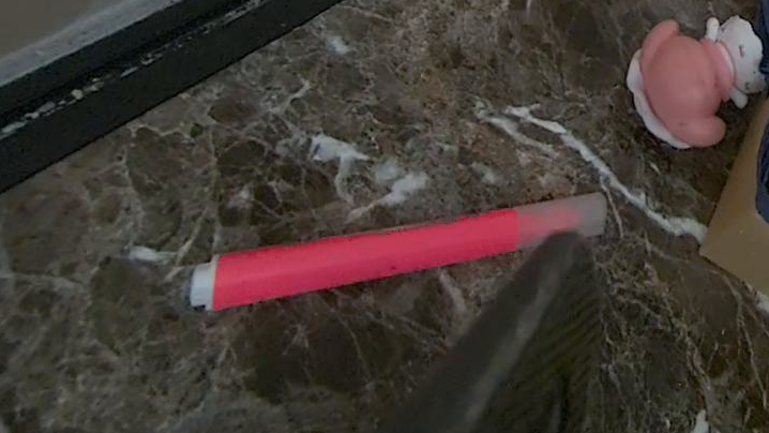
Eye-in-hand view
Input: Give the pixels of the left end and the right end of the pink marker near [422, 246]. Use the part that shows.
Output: [189, 294] and [605, 209]
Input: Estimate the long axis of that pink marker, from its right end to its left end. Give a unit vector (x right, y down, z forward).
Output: (-0.99, 0.07, -0.12)
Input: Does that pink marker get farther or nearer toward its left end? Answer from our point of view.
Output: Nearer.
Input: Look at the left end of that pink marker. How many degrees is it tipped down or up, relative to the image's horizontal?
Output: 12 degrees down.
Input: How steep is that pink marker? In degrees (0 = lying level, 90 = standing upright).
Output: 1 degree.
